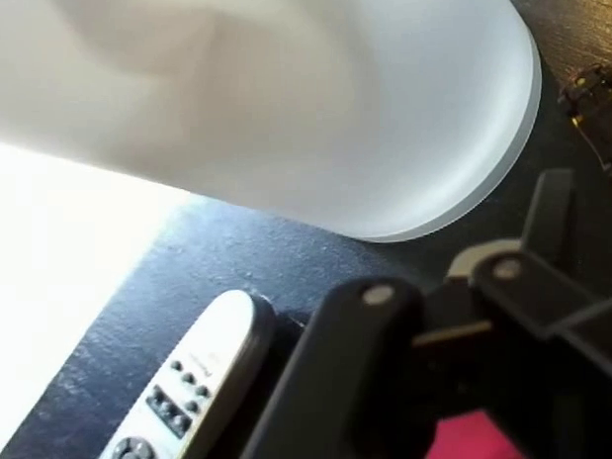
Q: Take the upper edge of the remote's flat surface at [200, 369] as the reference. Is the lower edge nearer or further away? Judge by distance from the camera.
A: Nearer.
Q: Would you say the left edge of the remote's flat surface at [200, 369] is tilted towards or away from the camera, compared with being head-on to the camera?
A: Away.
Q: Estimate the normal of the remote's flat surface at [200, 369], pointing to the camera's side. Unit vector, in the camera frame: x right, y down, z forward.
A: [-0.64, -0.30, -0.71]
